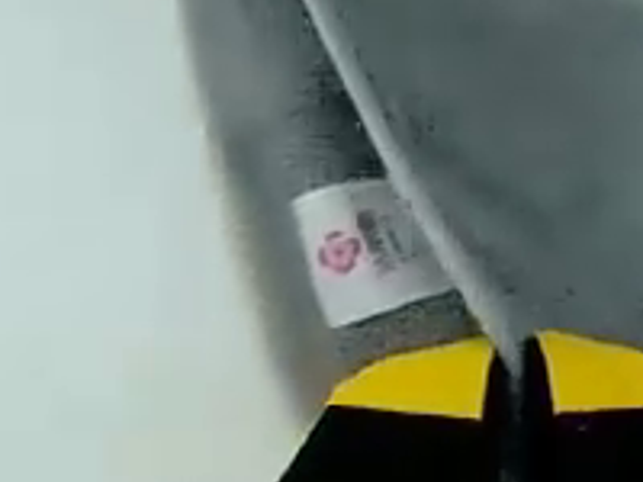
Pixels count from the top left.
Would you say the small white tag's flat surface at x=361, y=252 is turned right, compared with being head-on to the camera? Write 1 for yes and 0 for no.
1
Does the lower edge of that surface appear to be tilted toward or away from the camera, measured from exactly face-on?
Toward.
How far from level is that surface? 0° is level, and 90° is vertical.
3 deg.
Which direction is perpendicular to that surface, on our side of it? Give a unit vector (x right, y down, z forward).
[0.16, -0.39, -0.91]
